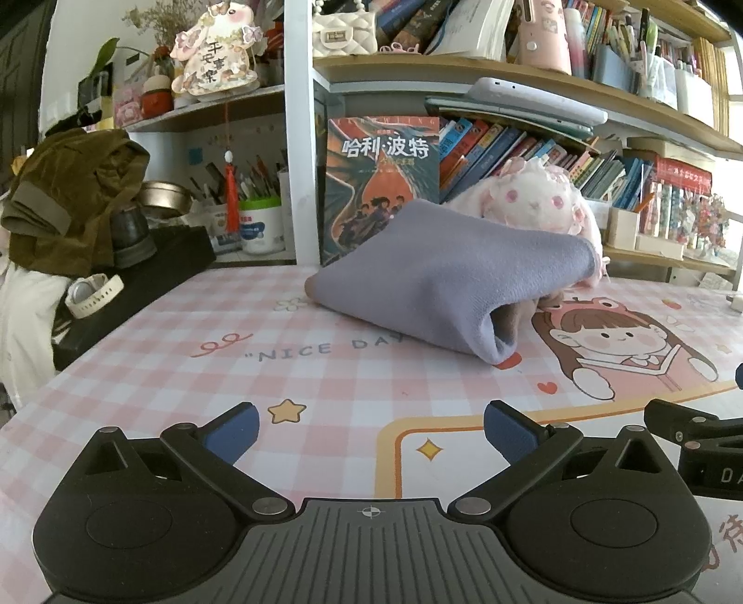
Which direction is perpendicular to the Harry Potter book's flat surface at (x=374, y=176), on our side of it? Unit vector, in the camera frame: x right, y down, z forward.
x=-0.30, y=0.11, z=-0.95
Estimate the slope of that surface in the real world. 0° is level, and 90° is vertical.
75°
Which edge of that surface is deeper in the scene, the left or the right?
The left edge
